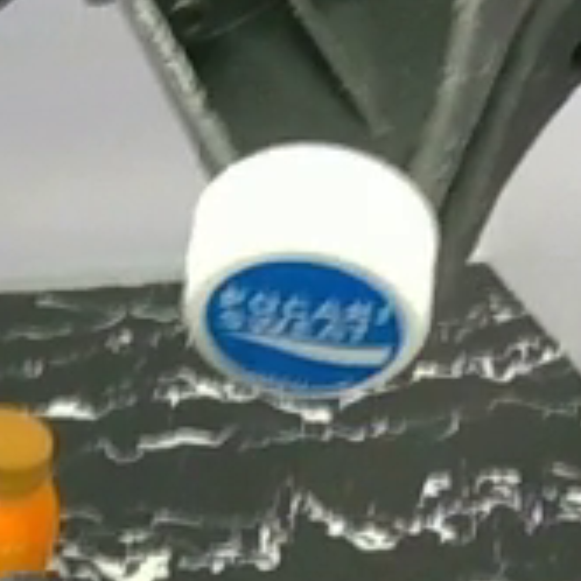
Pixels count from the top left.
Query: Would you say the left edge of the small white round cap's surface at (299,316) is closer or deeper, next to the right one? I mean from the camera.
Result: Deeper.
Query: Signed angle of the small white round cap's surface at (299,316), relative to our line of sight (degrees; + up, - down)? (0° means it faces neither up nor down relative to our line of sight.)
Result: -54
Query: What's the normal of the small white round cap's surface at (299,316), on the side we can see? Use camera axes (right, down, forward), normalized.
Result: [-0.12, 0.80, -0.59]
